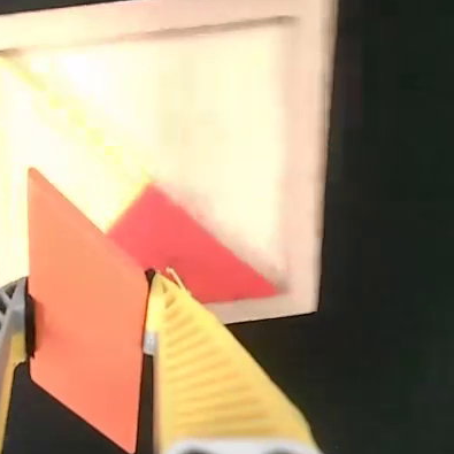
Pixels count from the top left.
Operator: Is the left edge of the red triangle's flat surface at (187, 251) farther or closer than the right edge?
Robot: Closer
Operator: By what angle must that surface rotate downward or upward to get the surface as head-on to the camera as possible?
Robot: Turn it upward by 22 degrees
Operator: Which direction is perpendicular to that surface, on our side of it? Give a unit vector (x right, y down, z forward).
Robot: [0.27, 0.33, -0.90]
